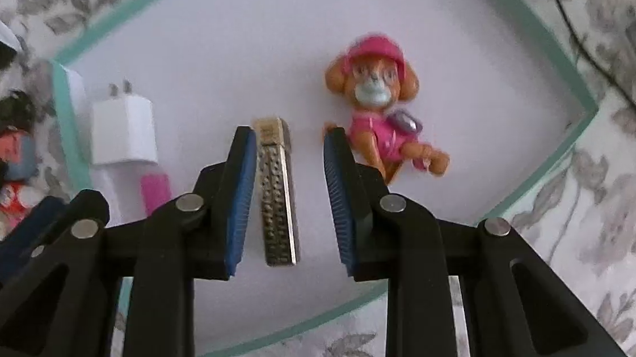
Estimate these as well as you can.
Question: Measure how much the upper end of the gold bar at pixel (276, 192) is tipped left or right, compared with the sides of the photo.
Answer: Left by 3°

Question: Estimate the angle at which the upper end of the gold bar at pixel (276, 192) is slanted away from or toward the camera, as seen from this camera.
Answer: Away from the camera by 1°

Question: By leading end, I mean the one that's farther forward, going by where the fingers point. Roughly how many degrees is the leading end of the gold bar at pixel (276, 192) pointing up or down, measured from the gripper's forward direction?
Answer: Up by 50°

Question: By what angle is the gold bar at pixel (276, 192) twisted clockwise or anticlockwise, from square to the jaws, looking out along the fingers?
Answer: Anticlockwise by 5°

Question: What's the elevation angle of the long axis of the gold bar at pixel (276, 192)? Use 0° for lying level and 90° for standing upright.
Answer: 1°

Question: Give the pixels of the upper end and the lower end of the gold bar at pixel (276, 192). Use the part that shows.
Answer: (272, 117) and (281, 266)

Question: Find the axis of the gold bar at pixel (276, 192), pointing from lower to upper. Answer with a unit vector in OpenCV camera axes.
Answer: [-0.08, -1.00, 0.05]

